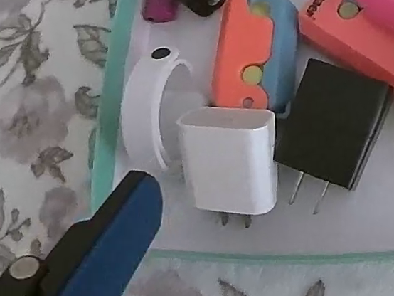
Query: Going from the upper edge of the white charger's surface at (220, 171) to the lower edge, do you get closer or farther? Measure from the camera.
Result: farther
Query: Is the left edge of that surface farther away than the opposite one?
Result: yes
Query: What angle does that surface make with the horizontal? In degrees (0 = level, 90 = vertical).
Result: 35°
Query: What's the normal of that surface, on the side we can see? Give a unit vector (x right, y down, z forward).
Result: x=-0.33, y=0.38, z=-0.86
